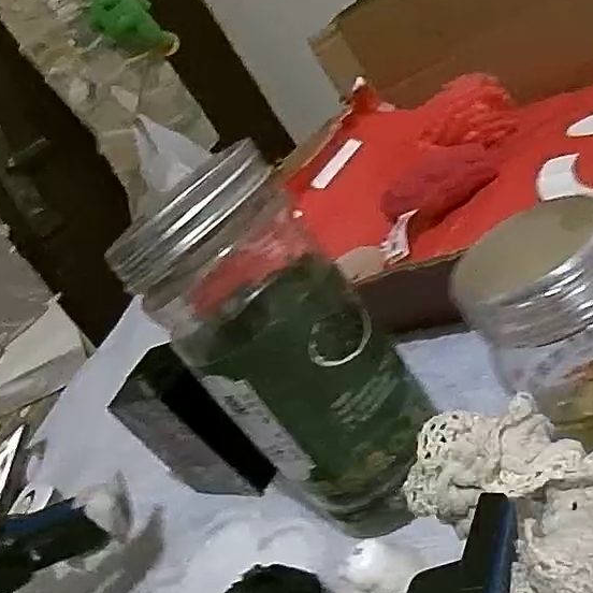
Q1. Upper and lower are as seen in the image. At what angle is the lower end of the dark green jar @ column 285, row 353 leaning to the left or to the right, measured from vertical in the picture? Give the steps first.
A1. Ends: lower column 409, row 521; upper column 174, row 178
Result: 34° to the right

